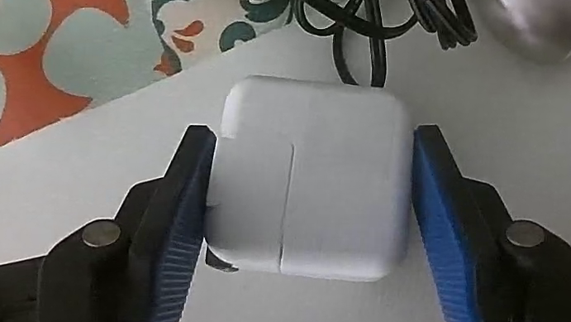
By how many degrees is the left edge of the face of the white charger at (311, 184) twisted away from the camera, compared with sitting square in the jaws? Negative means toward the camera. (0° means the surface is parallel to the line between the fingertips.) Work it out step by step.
Normal (right, down, forward): x=-0.05, y=-0.27, z=-0.96
Line between the fingertips: x=1.00, y=0.01, z=-0.04
Result: 1

